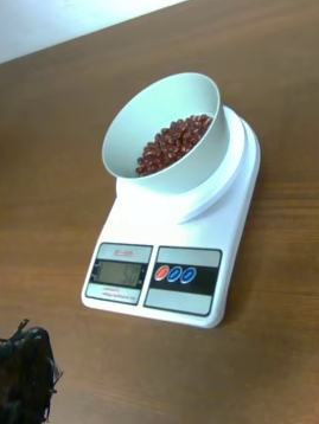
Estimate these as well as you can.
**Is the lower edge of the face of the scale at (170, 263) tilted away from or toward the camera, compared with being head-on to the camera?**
Toward the camera.

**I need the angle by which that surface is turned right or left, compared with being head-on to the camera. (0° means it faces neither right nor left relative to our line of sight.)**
36 degrees left.

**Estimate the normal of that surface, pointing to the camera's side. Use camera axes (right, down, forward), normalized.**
x=-0.58, y=-0.39, z=-0.71

